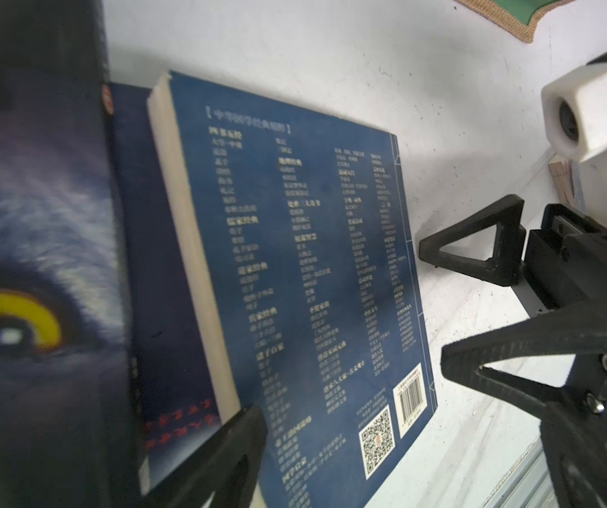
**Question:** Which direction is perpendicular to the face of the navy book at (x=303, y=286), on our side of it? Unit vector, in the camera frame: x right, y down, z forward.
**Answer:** x=0.52, y=-0.07, z=-0.85

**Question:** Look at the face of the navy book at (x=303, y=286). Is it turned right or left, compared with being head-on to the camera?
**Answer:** Right

